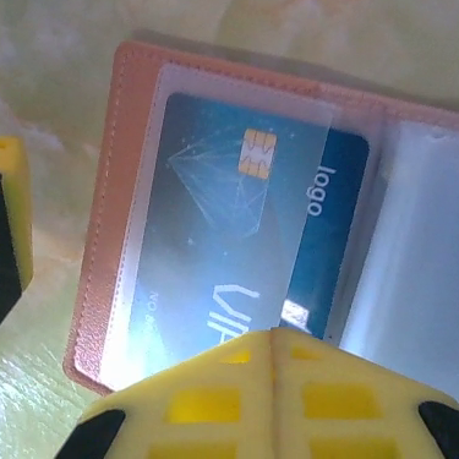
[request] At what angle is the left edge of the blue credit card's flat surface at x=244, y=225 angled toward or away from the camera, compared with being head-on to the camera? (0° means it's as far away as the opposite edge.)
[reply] 26° away
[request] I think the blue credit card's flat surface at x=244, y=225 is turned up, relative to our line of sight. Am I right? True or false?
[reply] False
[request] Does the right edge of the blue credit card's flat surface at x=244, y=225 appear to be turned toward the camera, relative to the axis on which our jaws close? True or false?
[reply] True
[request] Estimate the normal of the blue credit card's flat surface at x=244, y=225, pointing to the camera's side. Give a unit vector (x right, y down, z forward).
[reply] (-0.45, 0.20, -0.87)
